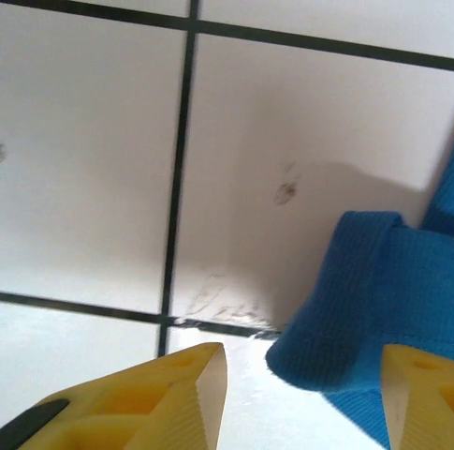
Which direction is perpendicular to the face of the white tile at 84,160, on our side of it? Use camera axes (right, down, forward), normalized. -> (-0.20, 0.15, -0.97)
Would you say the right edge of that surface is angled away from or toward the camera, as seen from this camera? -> toward
